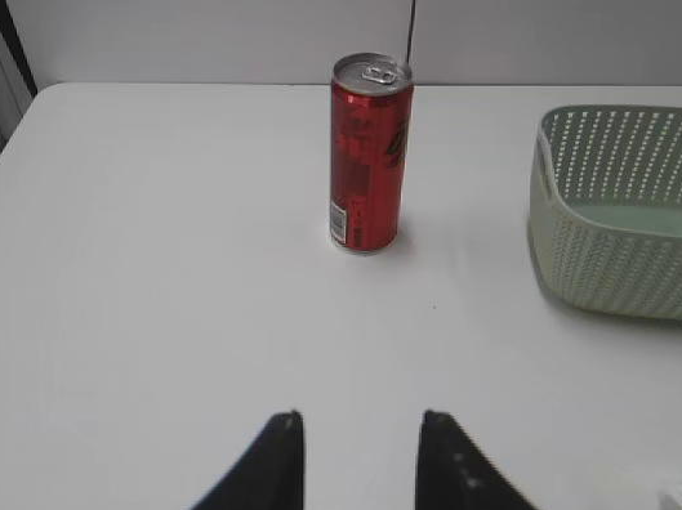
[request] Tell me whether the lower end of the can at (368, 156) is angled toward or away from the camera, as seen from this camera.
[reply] Away.
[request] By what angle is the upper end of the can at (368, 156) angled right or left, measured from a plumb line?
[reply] Right by 4 deg.
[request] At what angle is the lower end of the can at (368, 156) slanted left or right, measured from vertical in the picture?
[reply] Left by 7 deg.
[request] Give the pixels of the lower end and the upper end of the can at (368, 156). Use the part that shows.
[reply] (357, 250) and (380, 54)
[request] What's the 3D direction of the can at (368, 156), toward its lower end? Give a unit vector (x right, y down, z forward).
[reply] x=-0.06, y=0.69, z=0.72
